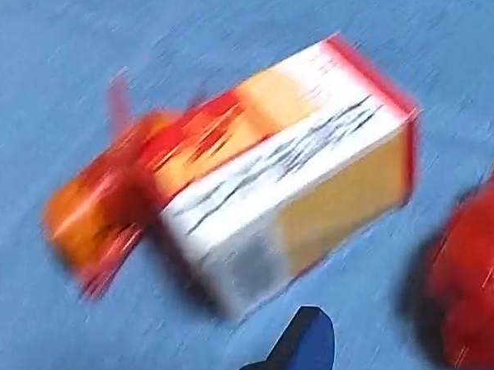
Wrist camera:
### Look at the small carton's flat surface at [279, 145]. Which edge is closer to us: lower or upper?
Lower

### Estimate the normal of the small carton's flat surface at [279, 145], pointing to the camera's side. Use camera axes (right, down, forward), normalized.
[-0.14, -0.52, -0.84]

